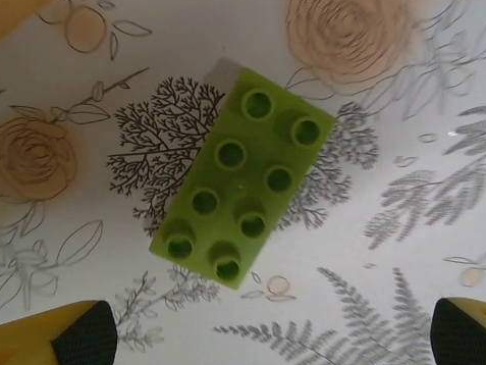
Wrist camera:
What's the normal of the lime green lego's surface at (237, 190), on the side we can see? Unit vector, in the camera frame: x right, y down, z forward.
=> (0.01, 0.27, -0.96)
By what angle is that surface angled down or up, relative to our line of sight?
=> 17° down
